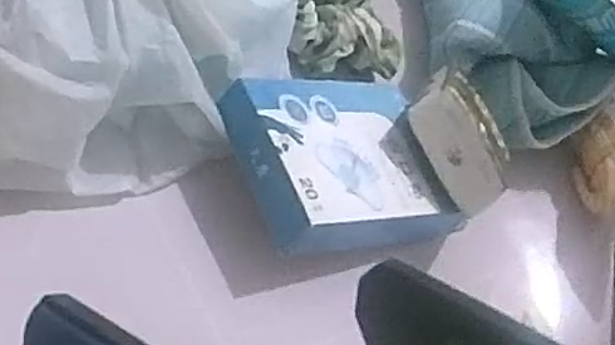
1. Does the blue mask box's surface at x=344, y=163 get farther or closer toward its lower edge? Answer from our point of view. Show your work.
Normal (right, down, forward): x=0.59, y=-0.56, z=-0.58
Result: closer
